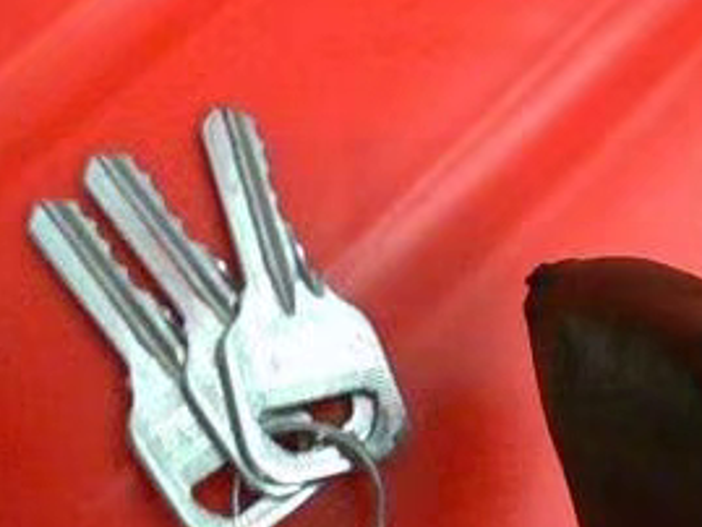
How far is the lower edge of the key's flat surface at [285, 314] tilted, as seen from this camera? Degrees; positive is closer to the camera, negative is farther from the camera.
21
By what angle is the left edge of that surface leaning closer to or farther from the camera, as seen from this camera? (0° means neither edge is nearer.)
Closer by 7 degrees
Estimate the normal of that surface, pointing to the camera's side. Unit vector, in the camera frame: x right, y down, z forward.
x=0.17, y=-0.39, z=-0.90
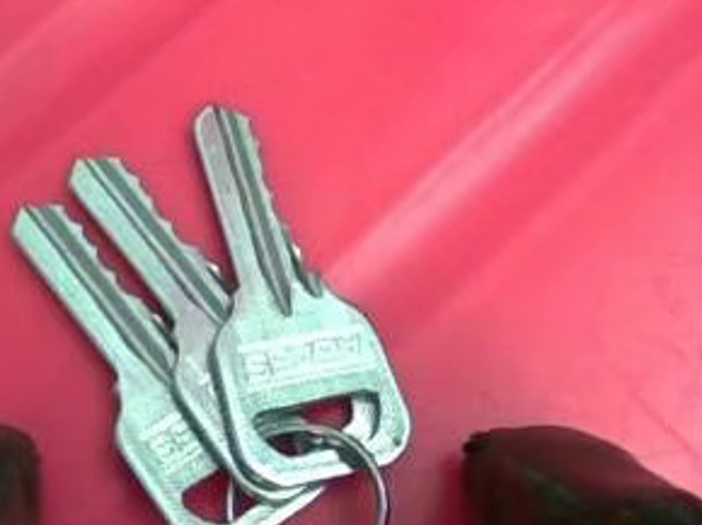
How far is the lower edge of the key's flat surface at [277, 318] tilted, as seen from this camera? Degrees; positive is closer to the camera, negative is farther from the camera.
23
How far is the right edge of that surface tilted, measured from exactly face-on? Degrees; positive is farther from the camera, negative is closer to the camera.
5
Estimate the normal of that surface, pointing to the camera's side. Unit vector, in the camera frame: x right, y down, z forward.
x=0.15, y=-0.44, z=-0.88
